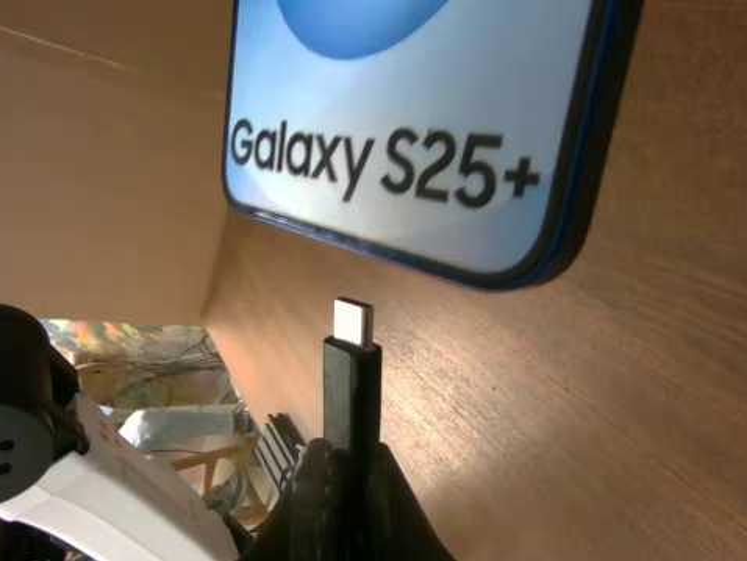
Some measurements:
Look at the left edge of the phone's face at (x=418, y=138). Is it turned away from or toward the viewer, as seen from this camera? Away
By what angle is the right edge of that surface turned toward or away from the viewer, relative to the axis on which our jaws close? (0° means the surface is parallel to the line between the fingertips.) 45° toward
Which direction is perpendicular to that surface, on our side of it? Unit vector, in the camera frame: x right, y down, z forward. x=-0.70, y=0.05, z=-0.72
